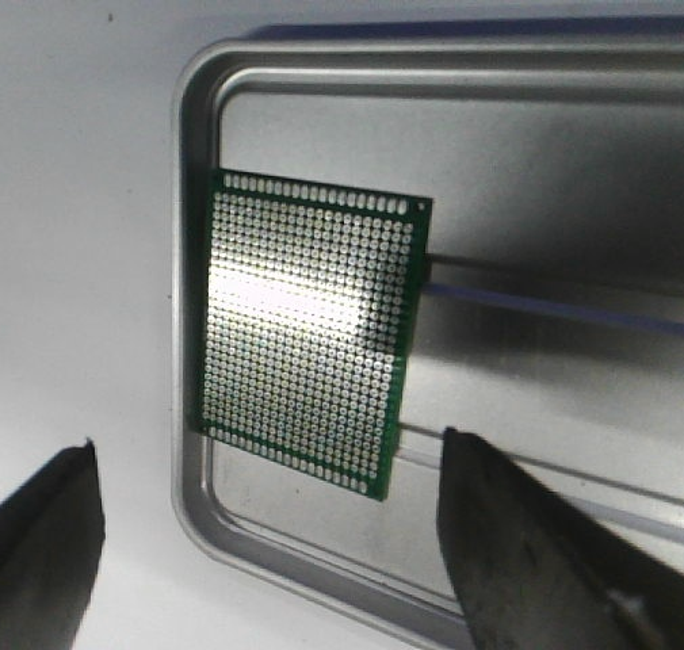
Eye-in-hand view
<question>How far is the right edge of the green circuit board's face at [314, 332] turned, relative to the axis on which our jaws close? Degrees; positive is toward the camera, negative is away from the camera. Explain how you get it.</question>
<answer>Normal (right, down, forward): x=-0.39, y=0.26, z=-0.88
Line between the fingertips: x=0.99, y=-0.03, z=0.11
Result: 30</answer>
